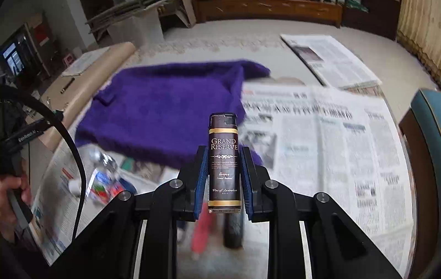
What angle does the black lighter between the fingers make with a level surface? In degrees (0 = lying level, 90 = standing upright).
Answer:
10°.
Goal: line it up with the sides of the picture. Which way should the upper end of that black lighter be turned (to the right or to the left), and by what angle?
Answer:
0°.
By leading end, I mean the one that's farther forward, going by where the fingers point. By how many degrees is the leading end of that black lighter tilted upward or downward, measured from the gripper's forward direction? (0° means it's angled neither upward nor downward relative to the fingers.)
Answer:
Upward by 42°.
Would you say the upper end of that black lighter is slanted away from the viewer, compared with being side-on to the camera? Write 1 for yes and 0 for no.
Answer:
1
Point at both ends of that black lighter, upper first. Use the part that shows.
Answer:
(223, 113) and (223, 212)
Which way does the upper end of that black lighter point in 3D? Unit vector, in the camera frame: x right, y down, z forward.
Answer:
(0.00, -0.92, 0.39)
